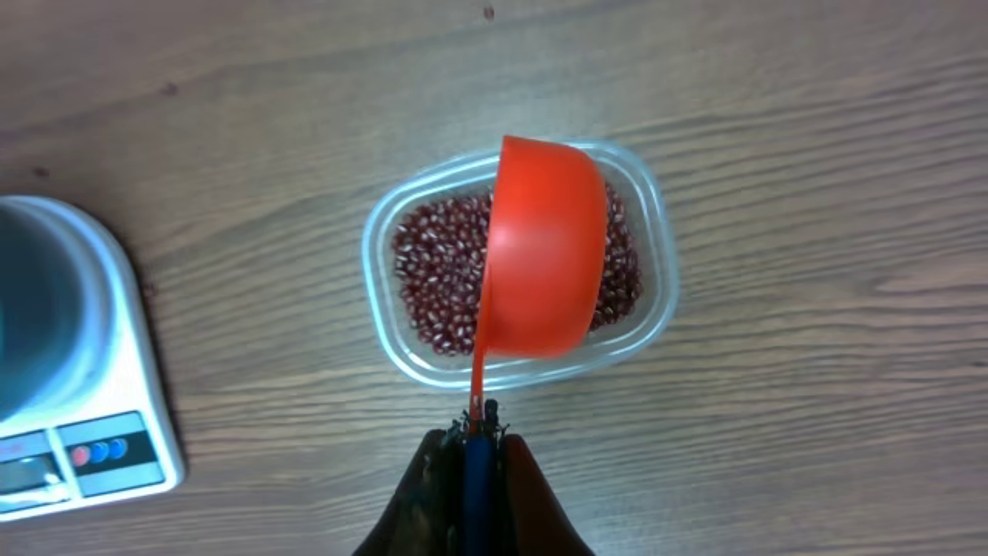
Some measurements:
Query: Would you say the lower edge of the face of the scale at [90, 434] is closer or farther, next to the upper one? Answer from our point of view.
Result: farther
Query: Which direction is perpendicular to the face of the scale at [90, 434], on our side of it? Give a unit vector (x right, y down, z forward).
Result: [-0.06, 0.15, -0.99]
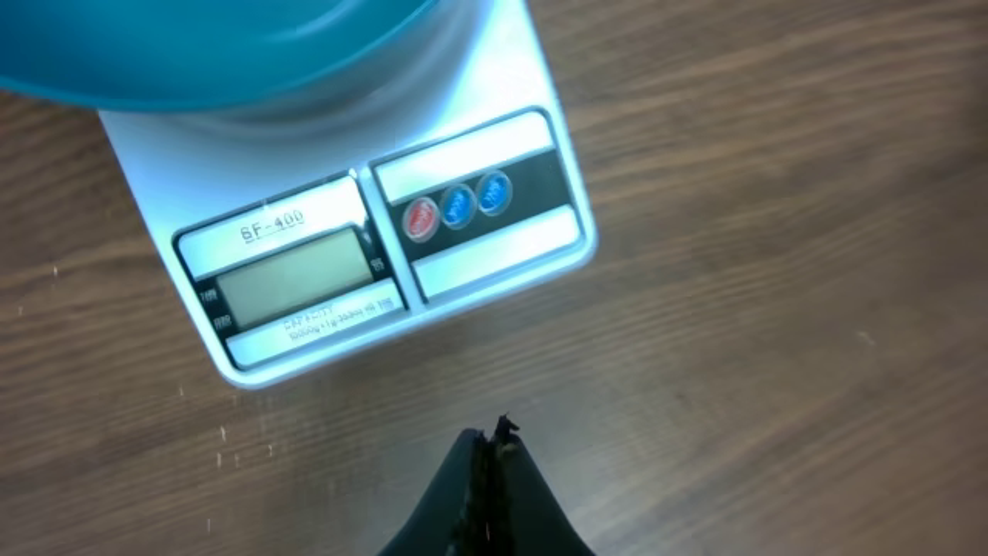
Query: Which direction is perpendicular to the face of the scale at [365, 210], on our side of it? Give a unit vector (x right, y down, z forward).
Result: [0.16, 0.17, -0.97]
